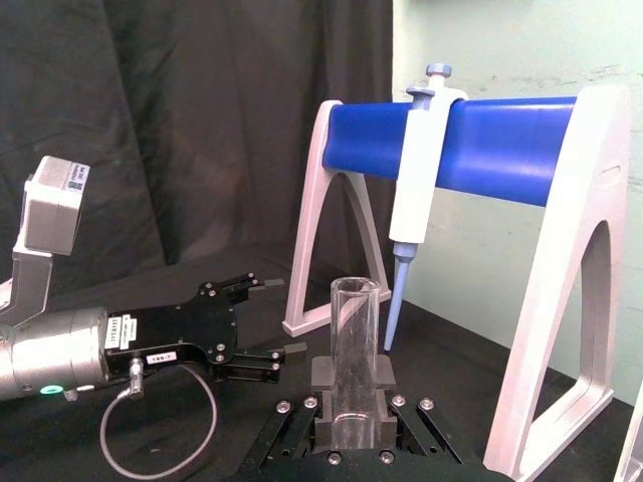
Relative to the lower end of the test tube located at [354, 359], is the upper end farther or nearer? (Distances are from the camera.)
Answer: Nearer.
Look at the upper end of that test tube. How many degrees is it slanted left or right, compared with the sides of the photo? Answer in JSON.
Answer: {"direction": "none", "degrees": 0}
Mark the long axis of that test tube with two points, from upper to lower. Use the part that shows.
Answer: [355, 277] and [354, 449]
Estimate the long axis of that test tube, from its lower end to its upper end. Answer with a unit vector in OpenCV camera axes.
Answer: x=-0.01, y=-0.98, z=-0.17
